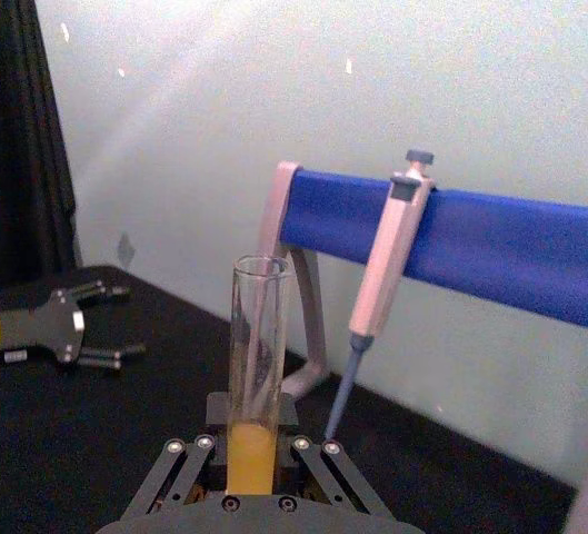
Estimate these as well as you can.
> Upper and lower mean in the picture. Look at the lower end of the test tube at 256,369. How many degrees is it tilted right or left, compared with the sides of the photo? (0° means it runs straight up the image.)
Left by 3 degrees
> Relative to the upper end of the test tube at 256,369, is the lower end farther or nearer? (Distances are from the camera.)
Farther
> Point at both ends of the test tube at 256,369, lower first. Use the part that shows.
250,495 and 262,256
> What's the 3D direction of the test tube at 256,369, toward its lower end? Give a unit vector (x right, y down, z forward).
x=-0.07, y=0.94, z=0.34
